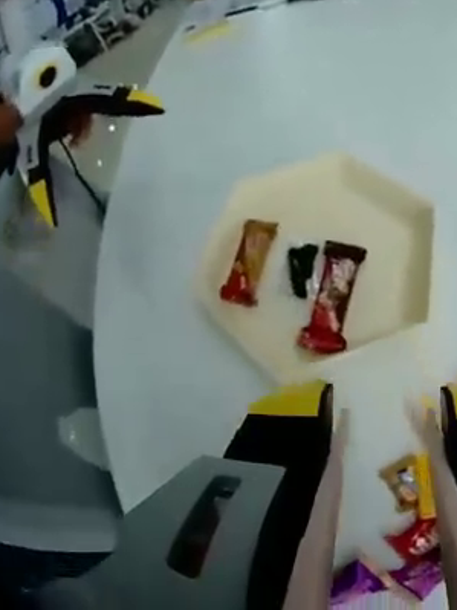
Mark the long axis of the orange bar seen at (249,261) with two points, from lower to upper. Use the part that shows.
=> (236,303) and (264,218)
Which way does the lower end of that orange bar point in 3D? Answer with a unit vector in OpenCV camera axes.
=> x=-0.29, y=0.89, z=-0.34
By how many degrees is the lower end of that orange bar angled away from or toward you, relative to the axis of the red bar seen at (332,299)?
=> 6° toward me.
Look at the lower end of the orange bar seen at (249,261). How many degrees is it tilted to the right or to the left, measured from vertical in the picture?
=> 18° to the left.
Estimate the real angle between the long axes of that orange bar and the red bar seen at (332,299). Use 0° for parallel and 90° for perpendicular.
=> 7°.
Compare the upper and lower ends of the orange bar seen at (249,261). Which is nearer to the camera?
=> The lower end.
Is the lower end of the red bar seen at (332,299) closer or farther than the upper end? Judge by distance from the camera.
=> Closer.
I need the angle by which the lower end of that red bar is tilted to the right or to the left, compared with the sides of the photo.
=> 14° to the left.
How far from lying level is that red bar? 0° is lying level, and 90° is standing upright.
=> 2°.
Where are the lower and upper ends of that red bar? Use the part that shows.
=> (318,354) and (346,244)
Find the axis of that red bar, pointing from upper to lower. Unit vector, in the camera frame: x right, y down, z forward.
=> x=-0.35, y=0.90, z=-0.25
